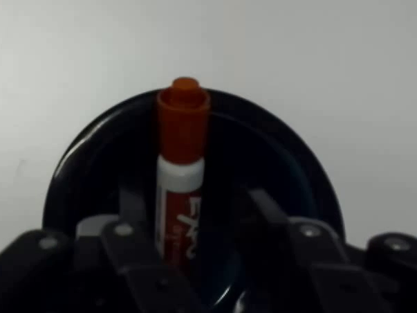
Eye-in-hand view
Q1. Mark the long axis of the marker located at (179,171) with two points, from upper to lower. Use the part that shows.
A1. (184,77) and (174,267)

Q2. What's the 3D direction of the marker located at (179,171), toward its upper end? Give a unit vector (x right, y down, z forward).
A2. [0.07, -0.89, -0.45]

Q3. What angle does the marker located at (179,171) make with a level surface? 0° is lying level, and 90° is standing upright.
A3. 40 deg.

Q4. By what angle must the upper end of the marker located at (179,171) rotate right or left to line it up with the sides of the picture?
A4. Turn it 3 deg left.

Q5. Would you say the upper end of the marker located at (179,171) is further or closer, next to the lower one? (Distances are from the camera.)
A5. Closer.

